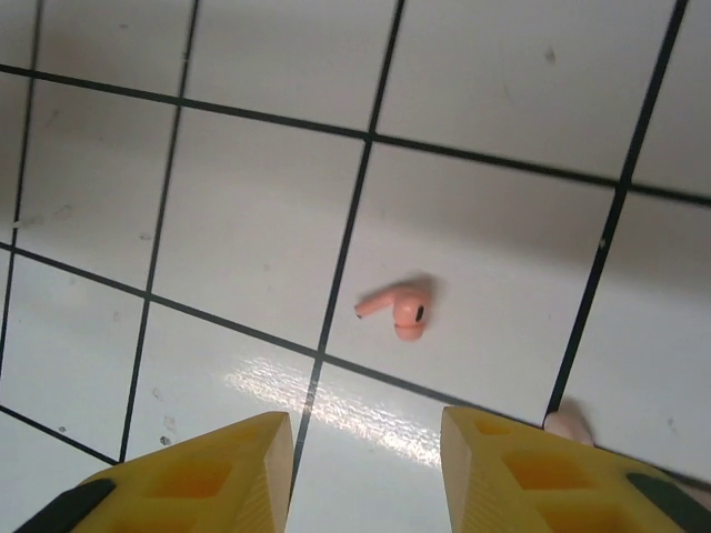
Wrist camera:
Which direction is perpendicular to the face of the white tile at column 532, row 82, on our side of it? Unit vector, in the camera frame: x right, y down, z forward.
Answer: x=-0.30, y=0.07, z=-0.95
